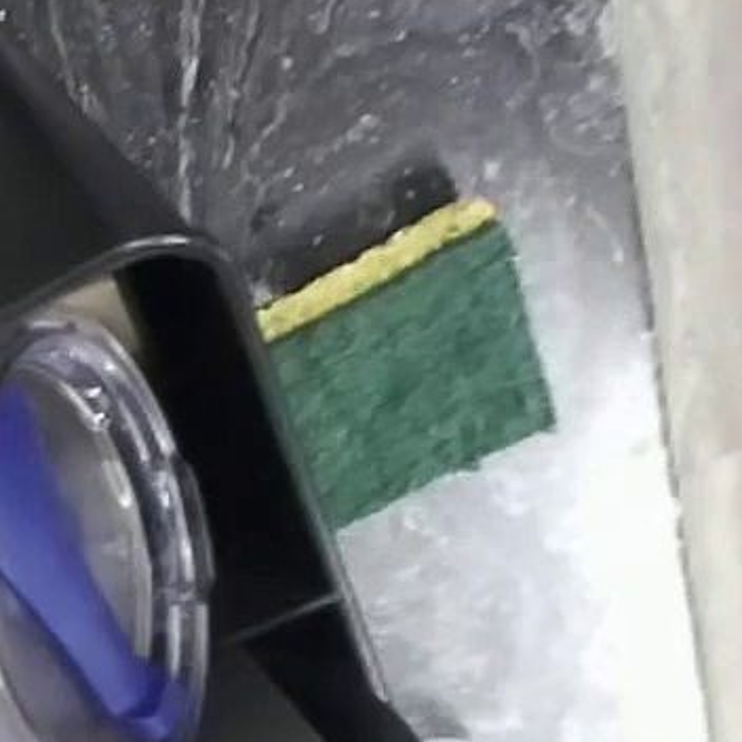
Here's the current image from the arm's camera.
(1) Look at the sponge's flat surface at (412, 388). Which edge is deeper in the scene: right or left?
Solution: Right.
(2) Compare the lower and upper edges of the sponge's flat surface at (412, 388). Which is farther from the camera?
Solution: Lower.
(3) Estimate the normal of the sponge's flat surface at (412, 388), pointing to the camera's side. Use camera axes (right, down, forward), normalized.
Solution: (0.41, 0.53, -0.74)
